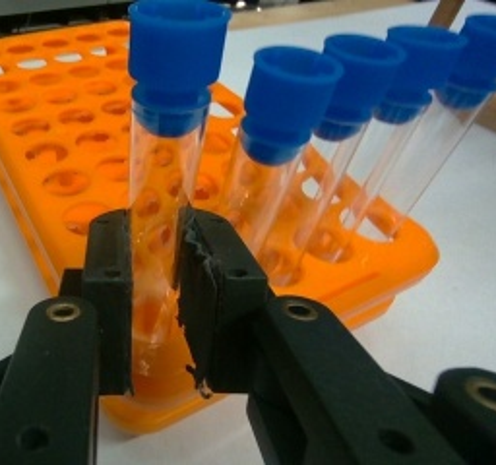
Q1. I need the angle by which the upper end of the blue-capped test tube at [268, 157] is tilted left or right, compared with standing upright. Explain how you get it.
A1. Ends: upper [300, 48]; lower [239, 254]
Axis, lower to upper (right, down, forward): [0.19, -0.63, -0.75]
Up: [0.23, -0.71, -0.67]
Result: 1 deg left

